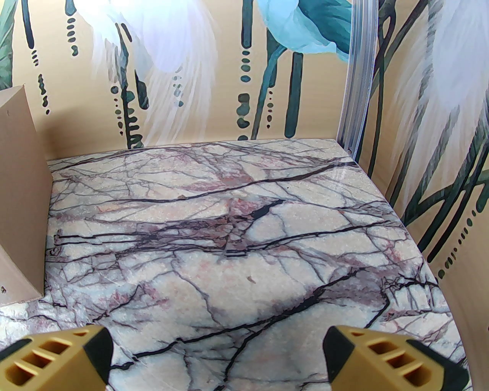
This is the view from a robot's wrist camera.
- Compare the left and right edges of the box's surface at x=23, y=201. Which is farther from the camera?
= right
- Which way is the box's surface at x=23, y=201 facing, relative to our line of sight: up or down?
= up
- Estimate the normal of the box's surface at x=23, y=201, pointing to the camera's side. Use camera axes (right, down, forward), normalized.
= [0.87, -0.28, 0.40]
